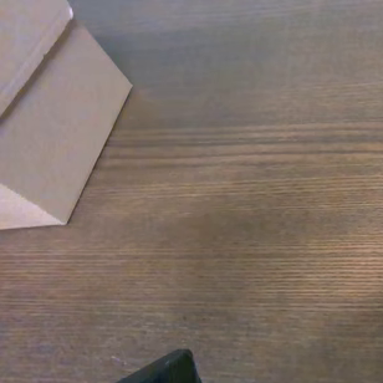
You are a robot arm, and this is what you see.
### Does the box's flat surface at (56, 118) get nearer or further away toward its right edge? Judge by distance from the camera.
further away

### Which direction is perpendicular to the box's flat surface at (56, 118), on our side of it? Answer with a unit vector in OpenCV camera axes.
x=0.89, y=-0.04, z=-0.46

